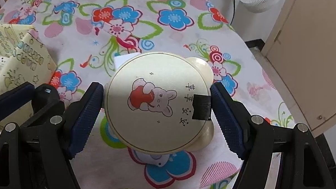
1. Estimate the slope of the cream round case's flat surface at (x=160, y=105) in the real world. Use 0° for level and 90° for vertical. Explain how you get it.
Normal (right, down, forward): (0.05, -0.20, -0.98)
Up: (0.08, -0.48, -0.87)
Result: 17 degrees.
